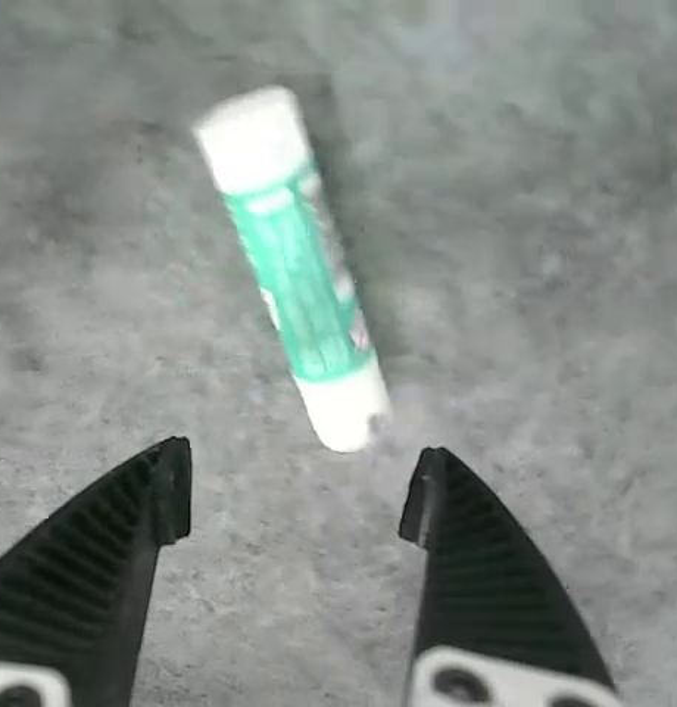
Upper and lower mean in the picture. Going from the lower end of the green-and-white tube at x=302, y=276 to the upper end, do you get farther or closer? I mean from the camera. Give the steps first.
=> Ends: upper x=240, y=94; lower x=361, y=449
Axis, lower to upper (right, down, forward): (-0.27, -0.81, -0.52)
Result: closer
